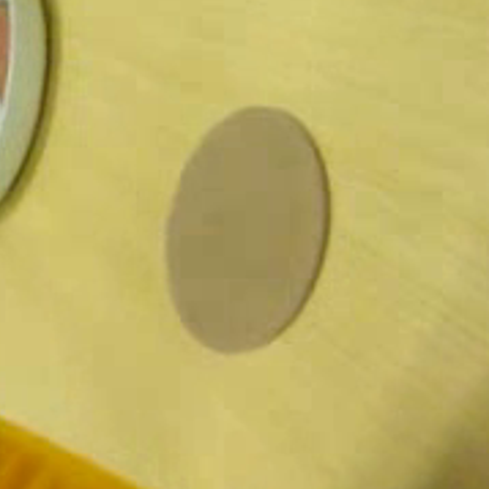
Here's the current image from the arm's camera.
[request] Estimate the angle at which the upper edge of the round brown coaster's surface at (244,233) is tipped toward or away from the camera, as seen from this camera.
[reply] away by 8°
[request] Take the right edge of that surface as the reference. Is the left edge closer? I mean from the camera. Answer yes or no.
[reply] no
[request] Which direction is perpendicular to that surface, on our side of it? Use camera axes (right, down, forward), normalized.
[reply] x=-0.85, y=-0.07, z=-0.53
